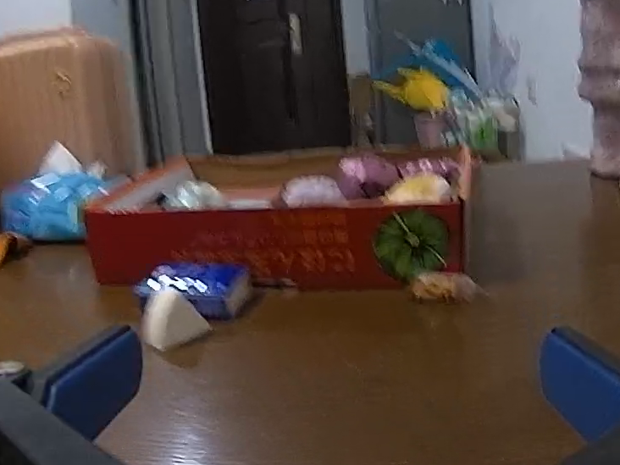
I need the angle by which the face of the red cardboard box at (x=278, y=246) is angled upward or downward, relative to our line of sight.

downward by 23 degrees

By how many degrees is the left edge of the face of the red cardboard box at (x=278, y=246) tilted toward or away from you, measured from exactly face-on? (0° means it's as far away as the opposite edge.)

away from me by 18 degrees

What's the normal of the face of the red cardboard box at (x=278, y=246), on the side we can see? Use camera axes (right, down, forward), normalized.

[-0.24, 0.35, -0.91]

